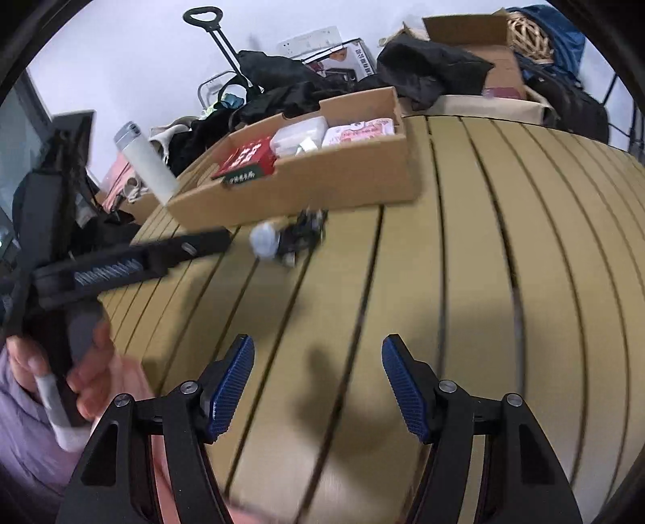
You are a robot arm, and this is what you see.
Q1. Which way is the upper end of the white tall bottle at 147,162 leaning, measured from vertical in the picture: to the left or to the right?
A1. Left

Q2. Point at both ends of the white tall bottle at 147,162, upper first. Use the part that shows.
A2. 122,126 and 174,198

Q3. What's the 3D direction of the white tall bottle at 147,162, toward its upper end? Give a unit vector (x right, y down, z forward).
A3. x=-0.30, y=-0.61, z=-0.73

